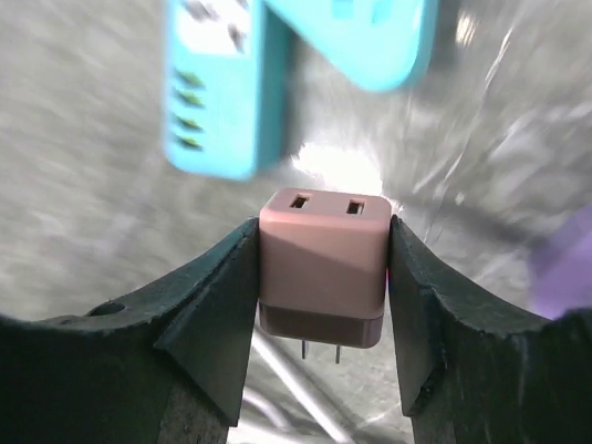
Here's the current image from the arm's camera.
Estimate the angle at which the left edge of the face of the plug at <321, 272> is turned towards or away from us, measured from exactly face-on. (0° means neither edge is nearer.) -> 10 degrees away from us
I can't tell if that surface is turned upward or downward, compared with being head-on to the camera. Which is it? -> downward
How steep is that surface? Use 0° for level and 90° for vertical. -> 13 degrees
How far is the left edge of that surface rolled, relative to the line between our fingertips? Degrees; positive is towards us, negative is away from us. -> -6
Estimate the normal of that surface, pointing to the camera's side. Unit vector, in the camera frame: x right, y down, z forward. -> (-0.22, 0.33, -0.92)
